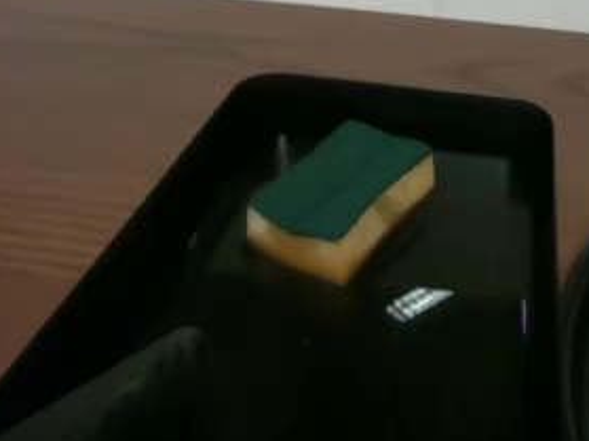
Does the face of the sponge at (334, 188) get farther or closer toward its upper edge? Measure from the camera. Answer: Farther.
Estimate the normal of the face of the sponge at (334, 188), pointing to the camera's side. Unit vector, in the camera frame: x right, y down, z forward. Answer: (-0.09, -0.75, -0.66)
